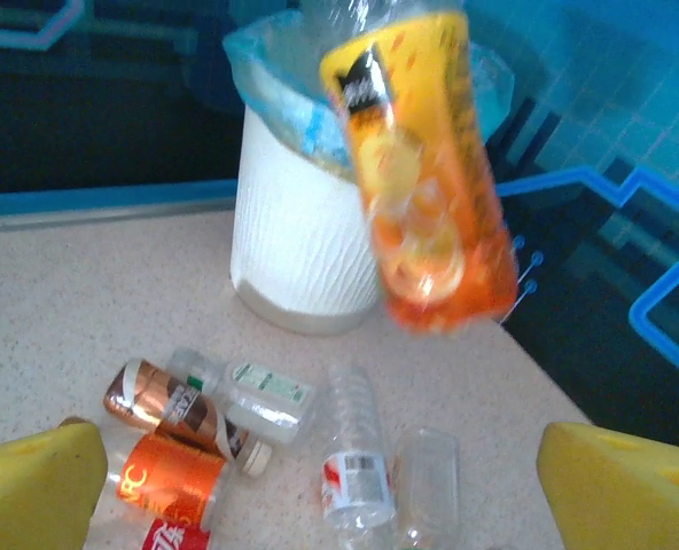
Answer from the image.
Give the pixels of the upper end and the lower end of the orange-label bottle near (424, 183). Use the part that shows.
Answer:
(385, 26) and (458, 328)
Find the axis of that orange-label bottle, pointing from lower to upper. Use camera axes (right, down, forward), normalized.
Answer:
x=-0.28, y=-0.92, z=-0.26
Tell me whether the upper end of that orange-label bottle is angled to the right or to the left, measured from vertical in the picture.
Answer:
To the left
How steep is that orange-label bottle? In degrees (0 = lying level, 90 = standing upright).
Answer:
48 degrees
